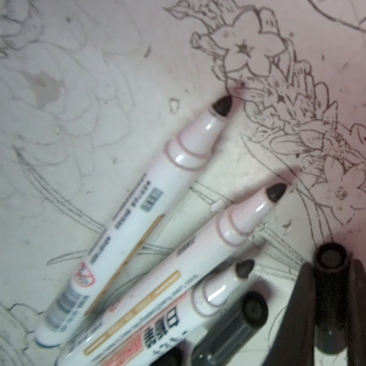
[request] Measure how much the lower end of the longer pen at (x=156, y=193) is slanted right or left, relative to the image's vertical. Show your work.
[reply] Ends: lower (x=39, y=345); upper (x=230, y=97)
Result: 38° left
